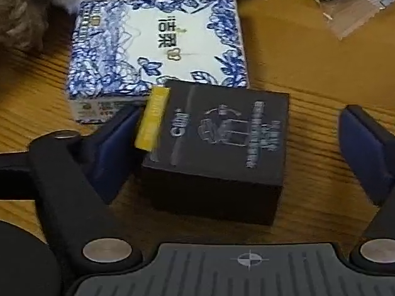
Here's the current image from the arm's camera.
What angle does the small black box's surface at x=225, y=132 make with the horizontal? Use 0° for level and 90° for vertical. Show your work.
Normal (right, down, forward): (-0.01, -0.48, -0.88)
Up: (-0.03, -0.49, -0.87)
Result: 2 degrees
